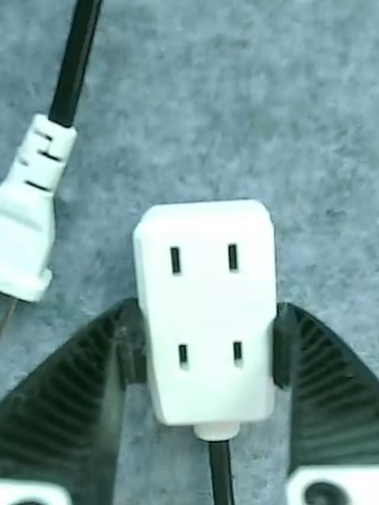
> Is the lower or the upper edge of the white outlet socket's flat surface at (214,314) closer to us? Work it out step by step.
Normal (right, down, forward): x=-0.06, y=0.30, z=-0.95
Result: The upper edge.
